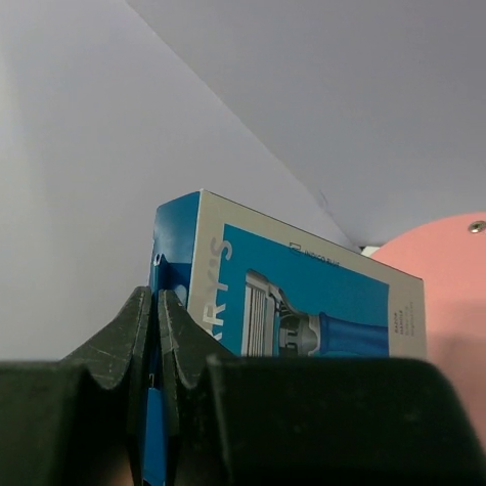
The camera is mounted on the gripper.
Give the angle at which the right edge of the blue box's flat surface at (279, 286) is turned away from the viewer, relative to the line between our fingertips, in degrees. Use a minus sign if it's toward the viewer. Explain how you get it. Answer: Normal (right, down, forward): (0.74, -0.08, -0.67)
Line between the fingertips: (0.98, 0.00, 0.22)
Result: 35
